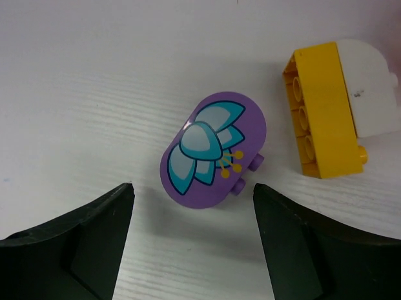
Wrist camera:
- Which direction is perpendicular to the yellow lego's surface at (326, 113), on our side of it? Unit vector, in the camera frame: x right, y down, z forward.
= x=-0.12, y=-0.06, z=-0.99
